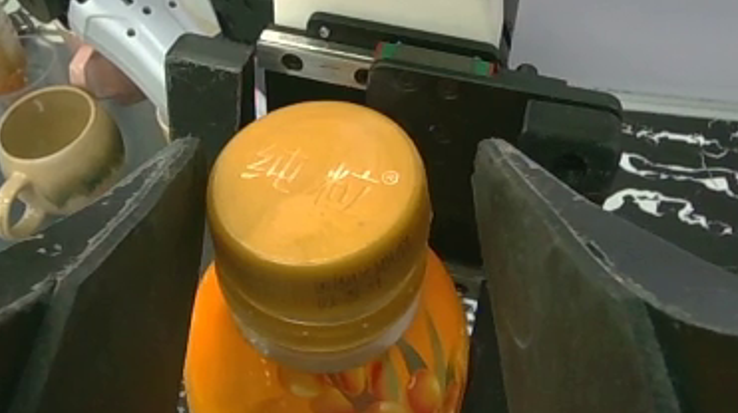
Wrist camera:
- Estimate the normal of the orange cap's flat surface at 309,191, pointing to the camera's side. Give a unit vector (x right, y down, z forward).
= x=-0.07, y=-0.55, z=-0.83
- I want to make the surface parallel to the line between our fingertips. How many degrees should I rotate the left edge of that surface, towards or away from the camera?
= Turn it 5 degrees towards the camera.
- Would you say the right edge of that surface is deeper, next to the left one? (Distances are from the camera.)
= Nope.
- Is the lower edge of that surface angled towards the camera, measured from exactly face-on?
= Yep.
